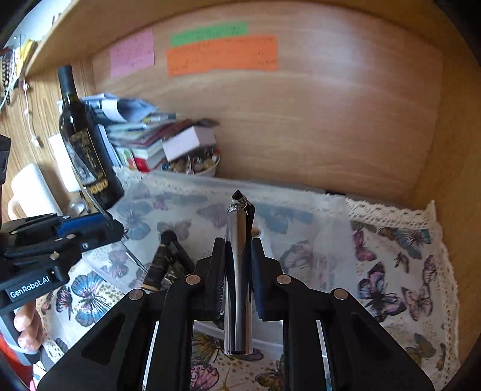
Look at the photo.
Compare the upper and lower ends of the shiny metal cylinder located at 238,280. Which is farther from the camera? Upper
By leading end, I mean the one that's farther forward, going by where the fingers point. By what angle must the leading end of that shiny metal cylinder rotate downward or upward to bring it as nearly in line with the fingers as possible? Turn it down by 42 deg
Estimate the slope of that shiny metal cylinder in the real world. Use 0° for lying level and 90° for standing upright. 17 deg
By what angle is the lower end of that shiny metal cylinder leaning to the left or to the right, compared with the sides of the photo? 0 deg
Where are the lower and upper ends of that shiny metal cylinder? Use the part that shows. 238,355 and 237,204
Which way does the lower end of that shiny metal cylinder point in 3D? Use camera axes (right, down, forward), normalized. (0.02, 0.82, -0.57)
